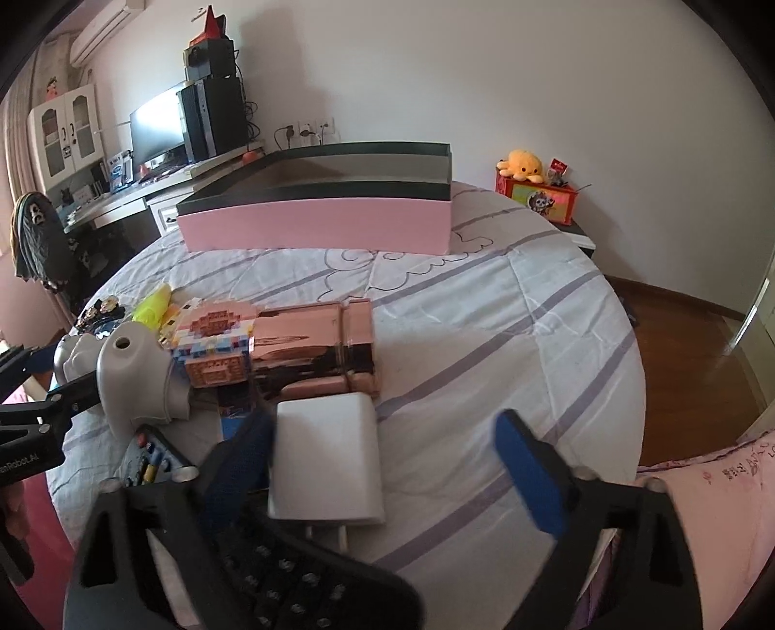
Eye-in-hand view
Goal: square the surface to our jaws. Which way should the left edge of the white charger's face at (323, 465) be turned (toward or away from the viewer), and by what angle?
Turn it toward the viewer by 4 degrees.
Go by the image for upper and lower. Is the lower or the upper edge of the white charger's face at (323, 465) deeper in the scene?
The upper edge.
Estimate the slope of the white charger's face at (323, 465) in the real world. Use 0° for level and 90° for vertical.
2 degrees.
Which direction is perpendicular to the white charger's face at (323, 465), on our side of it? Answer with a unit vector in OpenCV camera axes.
x=-0.06, y=-0.74, z=-0.67
